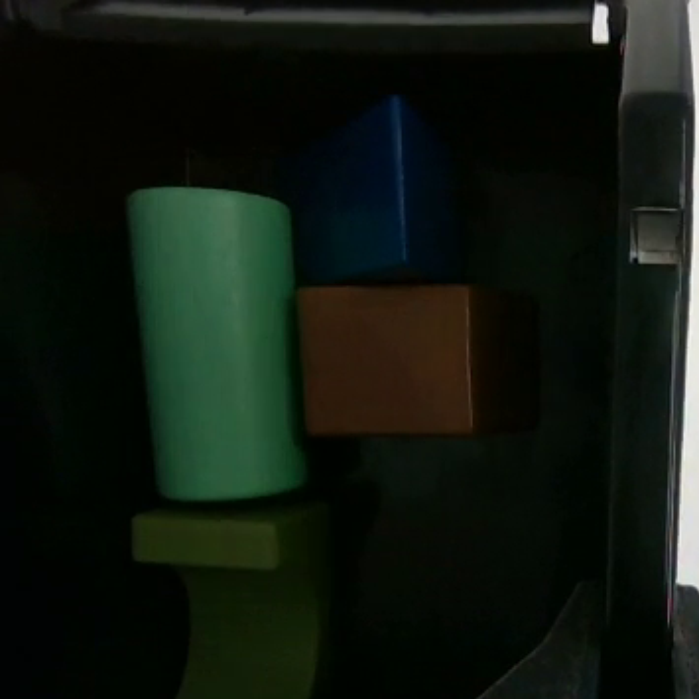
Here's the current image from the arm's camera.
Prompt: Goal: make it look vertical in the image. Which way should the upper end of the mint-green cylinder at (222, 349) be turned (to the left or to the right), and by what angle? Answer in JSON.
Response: {"turn": "right", "degrees": 5}

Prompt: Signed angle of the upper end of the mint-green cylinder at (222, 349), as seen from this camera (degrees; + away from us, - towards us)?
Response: 0

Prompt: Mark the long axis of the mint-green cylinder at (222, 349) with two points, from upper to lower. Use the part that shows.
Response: (209, 189) and (235, 499)

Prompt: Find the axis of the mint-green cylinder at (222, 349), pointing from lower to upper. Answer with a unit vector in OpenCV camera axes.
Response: x=-0.02, y=-1.00, z=-0.01

